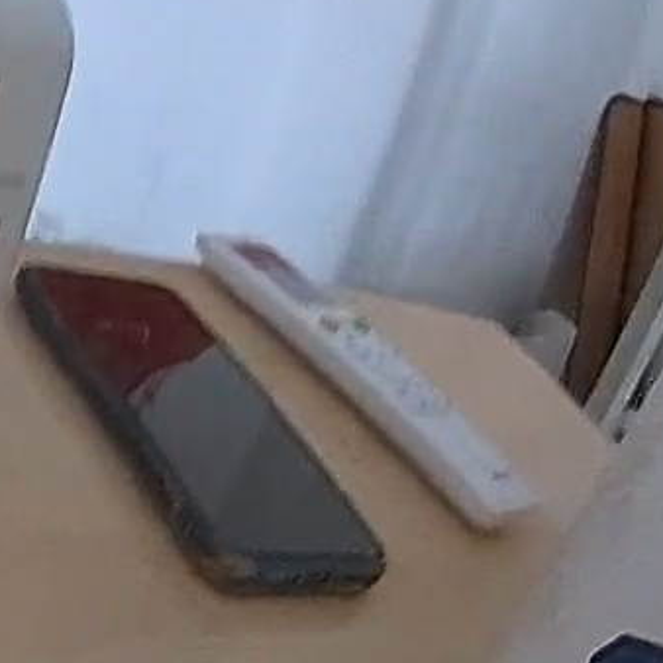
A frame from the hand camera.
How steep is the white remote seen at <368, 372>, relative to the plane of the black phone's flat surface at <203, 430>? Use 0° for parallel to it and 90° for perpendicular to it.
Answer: 1°.
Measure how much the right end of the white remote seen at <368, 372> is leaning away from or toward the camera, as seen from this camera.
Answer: 26° toward.
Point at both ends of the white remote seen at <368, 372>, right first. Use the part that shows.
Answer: <518, 527> and <206, 229>
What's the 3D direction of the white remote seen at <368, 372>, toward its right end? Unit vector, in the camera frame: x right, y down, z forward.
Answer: (0.68, 0.56, -0.47)
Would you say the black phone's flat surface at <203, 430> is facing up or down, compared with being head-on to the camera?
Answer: Up.
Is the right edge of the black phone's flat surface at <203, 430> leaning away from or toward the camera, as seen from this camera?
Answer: Away.
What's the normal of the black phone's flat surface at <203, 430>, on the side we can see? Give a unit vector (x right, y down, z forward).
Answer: (0.44, -0.84, -0.33)
